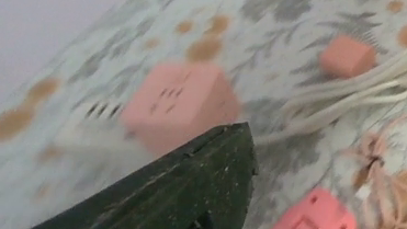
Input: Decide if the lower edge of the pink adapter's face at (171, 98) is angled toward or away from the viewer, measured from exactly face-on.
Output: toward
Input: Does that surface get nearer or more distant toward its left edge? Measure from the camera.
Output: more distant
